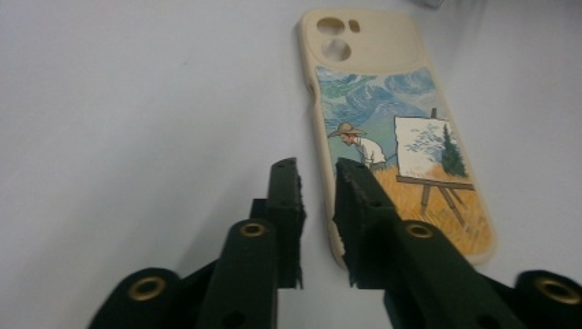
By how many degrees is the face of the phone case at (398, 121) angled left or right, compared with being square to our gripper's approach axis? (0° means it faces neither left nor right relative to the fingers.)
Right by 9°
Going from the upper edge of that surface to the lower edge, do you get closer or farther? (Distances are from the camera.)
Closer
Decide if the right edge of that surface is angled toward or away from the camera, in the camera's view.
Away
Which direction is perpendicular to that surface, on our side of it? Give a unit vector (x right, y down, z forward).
[0.11, -0.44, -0.89]
